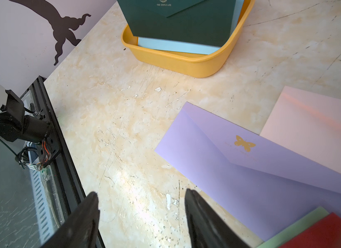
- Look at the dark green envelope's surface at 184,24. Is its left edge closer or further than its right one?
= further
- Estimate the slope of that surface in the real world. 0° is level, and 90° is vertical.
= 88°
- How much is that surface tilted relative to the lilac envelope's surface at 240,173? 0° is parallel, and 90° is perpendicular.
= 88°
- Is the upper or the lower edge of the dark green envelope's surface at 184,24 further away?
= lower
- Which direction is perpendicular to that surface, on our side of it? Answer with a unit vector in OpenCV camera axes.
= (-0.39, 0.87, -0.29)
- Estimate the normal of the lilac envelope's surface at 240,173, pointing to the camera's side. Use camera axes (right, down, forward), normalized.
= (-0.23, -0.36, -0.90)
